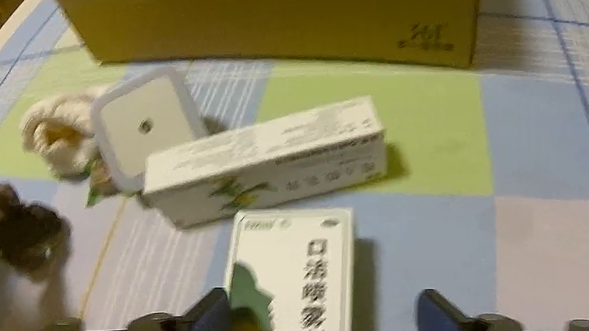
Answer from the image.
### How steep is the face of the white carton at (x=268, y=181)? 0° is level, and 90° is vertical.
87°

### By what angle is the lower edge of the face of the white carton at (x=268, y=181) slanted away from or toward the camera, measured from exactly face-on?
away by 50°

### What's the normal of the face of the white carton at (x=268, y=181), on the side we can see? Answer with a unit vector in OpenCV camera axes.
[0.14, 0.74, -0.66]

